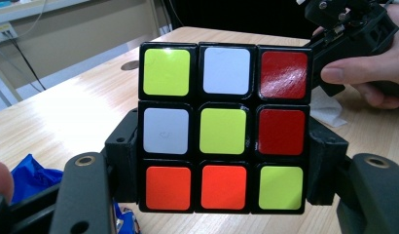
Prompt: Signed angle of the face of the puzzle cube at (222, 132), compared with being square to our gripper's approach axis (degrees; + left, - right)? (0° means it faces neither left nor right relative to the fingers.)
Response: 2

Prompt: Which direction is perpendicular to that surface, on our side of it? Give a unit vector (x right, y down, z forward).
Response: (0.00, 0.06, -1.00)

